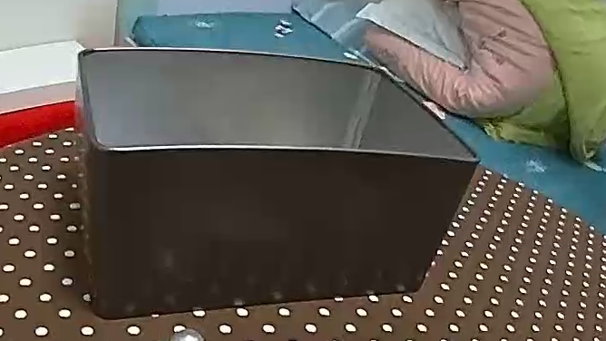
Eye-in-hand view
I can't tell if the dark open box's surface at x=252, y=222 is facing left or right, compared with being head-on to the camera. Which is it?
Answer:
Right.
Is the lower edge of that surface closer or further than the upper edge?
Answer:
Further.
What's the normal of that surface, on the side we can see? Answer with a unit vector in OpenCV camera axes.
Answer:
(0.36, 0.52, -0.77)
